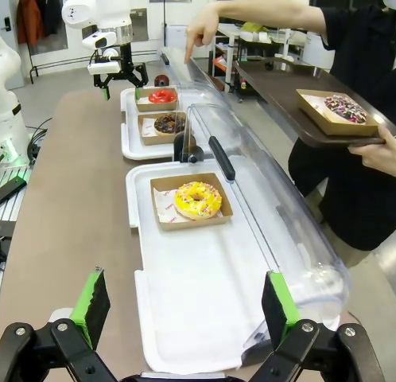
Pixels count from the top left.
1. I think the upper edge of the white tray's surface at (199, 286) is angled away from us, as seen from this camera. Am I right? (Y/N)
Y
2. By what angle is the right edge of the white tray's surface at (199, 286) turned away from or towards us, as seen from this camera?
5° away.
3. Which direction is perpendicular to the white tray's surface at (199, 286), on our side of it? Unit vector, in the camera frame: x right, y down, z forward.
x=0.07, y=-0.74, z=-0.67
